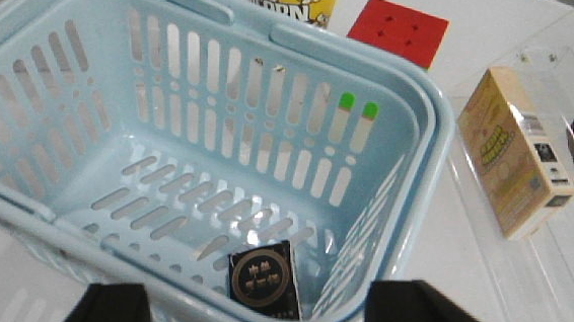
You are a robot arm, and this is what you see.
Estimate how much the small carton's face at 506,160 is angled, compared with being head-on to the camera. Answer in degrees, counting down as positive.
0
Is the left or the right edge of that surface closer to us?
Right
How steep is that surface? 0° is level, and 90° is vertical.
90 degrees
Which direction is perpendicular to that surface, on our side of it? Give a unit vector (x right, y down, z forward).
(-0.98, 0.01, -0.18)
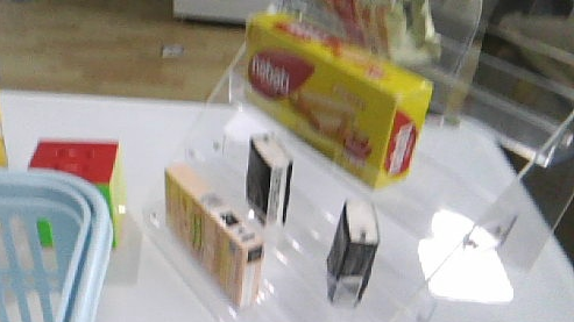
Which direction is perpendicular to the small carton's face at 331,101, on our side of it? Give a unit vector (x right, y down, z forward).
(-0.79, 0.28, -0.54)
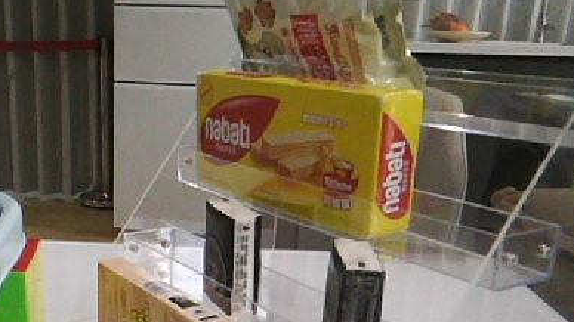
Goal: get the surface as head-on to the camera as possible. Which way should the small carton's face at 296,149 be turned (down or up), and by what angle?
Turn it up by 9 degrees
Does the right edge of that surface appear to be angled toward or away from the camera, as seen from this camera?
Toward
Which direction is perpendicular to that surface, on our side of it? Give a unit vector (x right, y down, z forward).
(-0.75, 0.11, -0.65)
